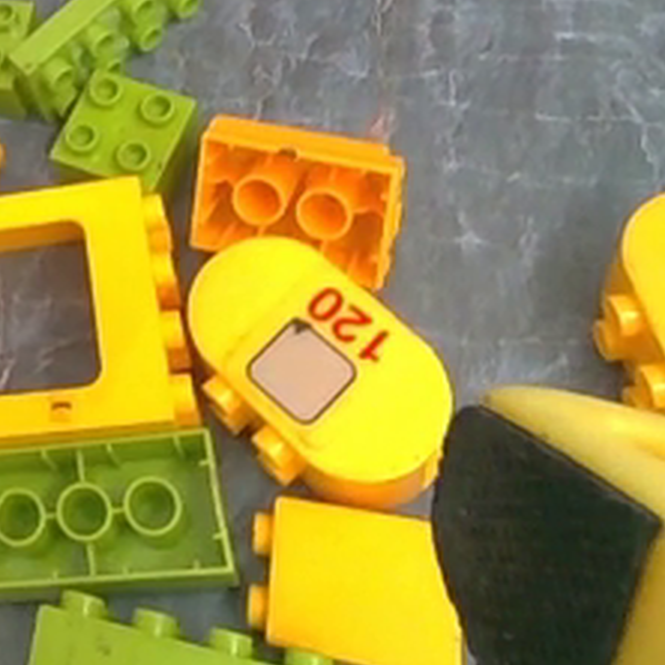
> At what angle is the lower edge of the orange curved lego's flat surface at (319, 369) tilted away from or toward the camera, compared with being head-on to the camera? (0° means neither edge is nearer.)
toward by 16°
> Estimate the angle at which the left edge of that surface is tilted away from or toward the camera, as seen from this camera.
away by 1°
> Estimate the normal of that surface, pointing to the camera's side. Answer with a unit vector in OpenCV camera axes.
x=0.00, y=-0.31, z=-0.95
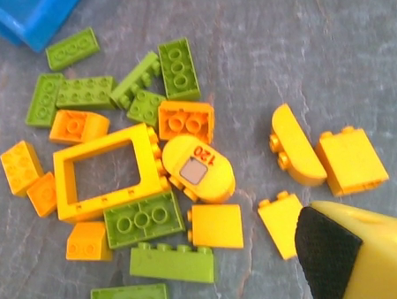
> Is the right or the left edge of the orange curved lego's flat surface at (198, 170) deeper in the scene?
left
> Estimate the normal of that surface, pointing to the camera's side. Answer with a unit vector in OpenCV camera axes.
x=-0.15, y=-0.28, z=-0.95
